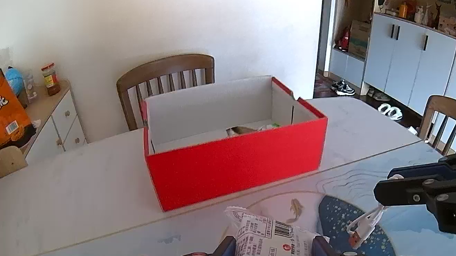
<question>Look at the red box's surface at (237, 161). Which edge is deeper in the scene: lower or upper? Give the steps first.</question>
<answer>Normal (right, down, forward): (0.29, 0.50, -0.82)
Result: Lower</answer>
